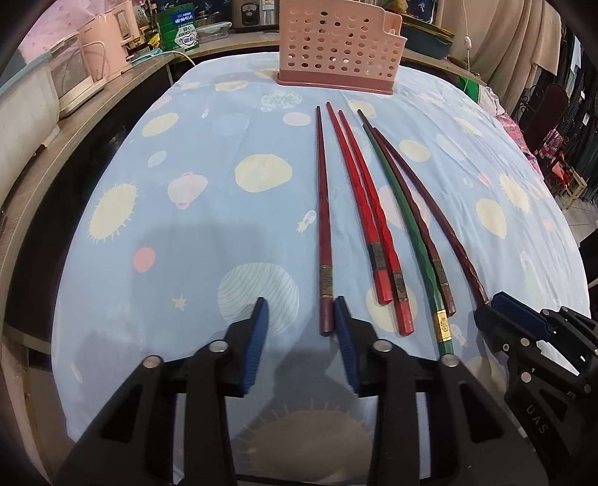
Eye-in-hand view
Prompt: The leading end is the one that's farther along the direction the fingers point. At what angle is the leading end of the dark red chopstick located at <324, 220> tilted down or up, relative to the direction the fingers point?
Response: 45° up

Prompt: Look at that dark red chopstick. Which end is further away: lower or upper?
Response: Upper

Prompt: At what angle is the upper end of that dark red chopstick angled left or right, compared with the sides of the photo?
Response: 2° left

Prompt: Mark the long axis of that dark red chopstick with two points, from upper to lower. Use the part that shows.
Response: <317, 106> and <326, 335>

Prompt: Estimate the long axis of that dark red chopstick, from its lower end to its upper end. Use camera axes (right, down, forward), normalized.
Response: [0.03, -0.87, 0.50]

